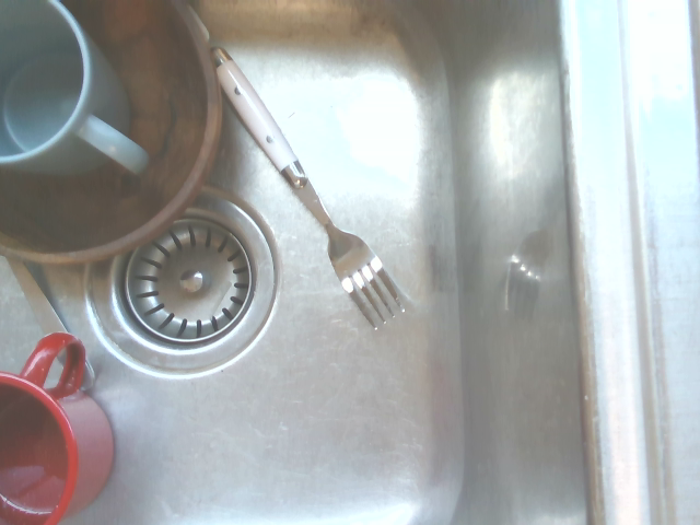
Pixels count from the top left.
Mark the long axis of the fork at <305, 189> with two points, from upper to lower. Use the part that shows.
<210, 50> and <392, 318>

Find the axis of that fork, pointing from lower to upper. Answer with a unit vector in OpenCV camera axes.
x=-0.56, y=-0.83, z=-0.04

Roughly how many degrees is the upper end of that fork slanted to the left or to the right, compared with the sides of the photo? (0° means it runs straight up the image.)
Left by 34°.

